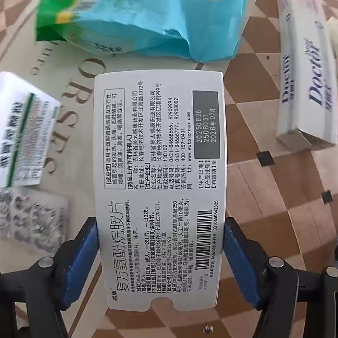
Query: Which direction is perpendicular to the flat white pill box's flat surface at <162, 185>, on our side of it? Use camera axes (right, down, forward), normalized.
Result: x=0.12, y=0.01, z=-0.99
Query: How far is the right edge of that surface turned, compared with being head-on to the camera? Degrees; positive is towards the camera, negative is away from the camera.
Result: -5
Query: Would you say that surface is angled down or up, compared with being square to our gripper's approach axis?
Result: up
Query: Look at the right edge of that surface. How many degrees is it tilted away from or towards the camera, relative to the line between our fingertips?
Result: away by 4 deg
